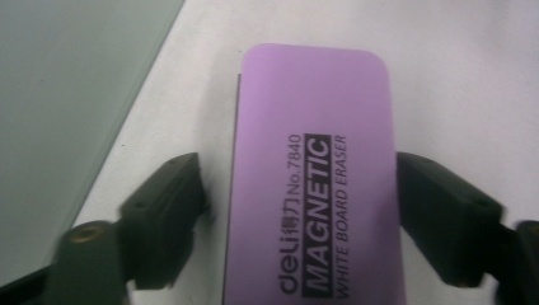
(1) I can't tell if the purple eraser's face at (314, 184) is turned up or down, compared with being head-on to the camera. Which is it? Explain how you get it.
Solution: Normal (right, down, forward): [0.08, -0.26, -0.96]
Result: Up
